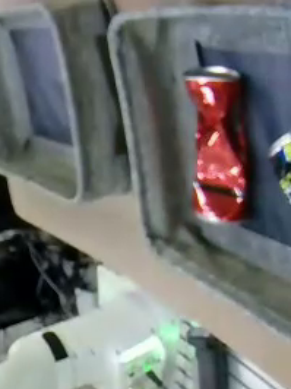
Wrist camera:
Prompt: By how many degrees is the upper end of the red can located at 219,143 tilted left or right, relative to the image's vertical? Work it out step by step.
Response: Ends: upper 214,65; lower 218,221
Result: 1 degree left

